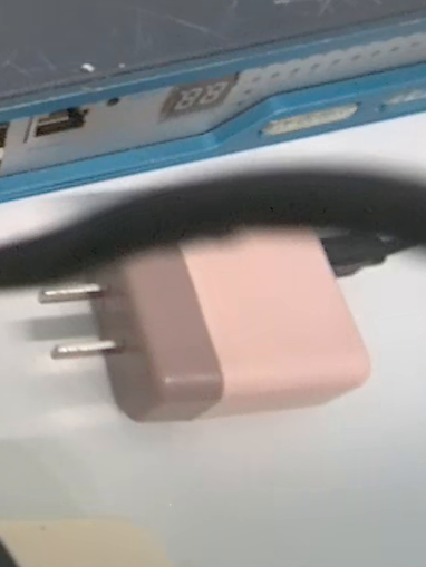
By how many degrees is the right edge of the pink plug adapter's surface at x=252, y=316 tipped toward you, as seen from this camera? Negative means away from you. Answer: -27
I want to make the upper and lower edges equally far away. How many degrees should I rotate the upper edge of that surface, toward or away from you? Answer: Turn it toward me by 23°.
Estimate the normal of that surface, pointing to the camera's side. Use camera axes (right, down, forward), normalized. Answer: [0.39, -0.38, -0.84]
